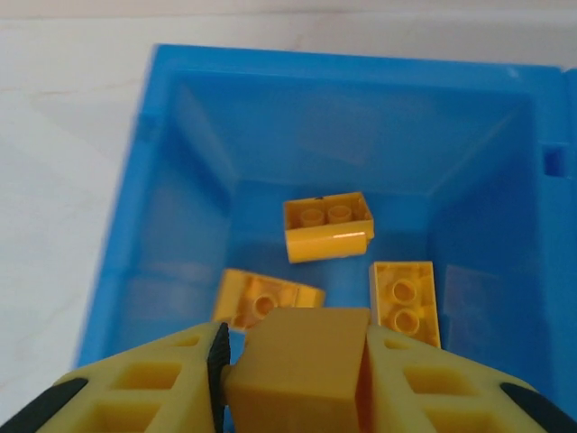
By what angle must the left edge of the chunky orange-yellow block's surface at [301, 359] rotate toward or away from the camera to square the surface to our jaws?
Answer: turn it 9° toward the camera
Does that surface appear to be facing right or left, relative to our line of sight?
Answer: left
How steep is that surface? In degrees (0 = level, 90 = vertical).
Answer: 52°
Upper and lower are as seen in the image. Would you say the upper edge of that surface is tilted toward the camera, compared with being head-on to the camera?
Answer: no
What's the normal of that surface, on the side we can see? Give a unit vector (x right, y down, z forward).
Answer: (-0.15, -0.91, -0.39)
